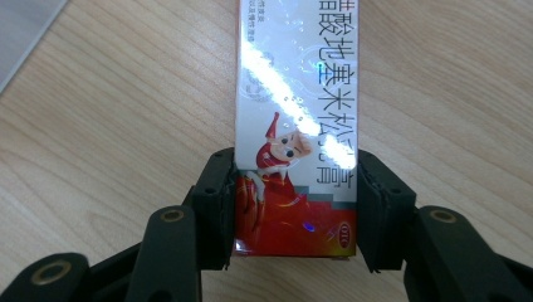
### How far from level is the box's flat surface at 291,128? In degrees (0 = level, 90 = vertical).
4°.

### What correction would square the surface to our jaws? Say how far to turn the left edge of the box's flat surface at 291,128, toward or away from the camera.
Turn it toward the camera by 4°.

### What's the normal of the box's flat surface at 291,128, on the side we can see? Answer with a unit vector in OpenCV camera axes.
[-0.07, -0.02, -1.00]

